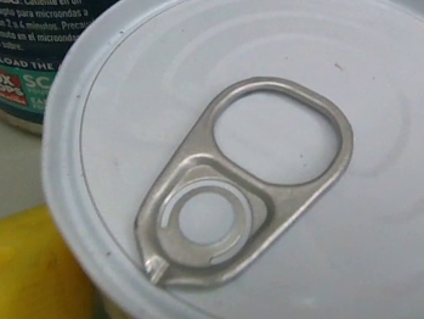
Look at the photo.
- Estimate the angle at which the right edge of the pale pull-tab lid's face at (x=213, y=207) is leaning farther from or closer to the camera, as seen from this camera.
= 1 degree farther
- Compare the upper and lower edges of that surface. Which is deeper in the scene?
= Upper
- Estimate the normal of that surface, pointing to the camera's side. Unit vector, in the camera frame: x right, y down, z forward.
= x=0.01, y=-0.57, z=-0.82
